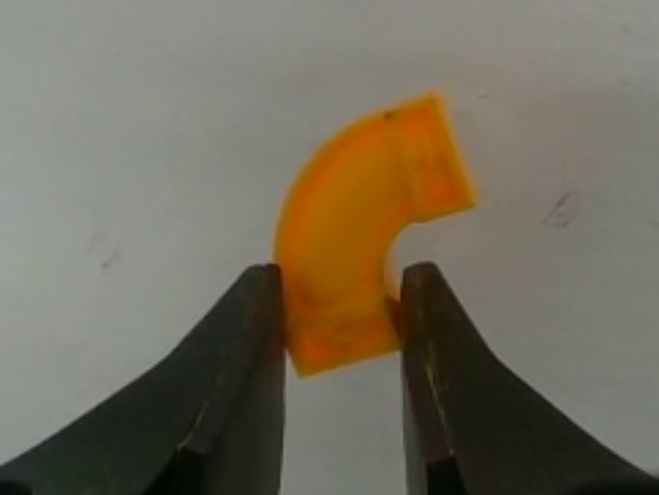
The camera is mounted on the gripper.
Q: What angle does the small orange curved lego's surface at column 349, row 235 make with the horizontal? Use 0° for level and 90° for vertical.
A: 16°
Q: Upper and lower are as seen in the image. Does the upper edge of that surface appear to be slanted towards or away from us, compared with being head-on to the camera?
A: towards us
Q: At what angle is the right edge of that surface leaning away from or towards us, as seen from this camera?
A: 4° towards us
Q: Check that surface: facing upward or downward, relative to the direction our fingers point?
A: upward
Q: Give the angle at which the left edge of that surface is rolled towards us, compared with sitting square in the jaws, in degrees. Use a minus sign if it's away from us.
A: -1
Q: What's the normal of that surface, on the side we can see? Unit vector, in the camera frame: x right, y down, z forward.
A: (-0.08, 0.20, -0.98)
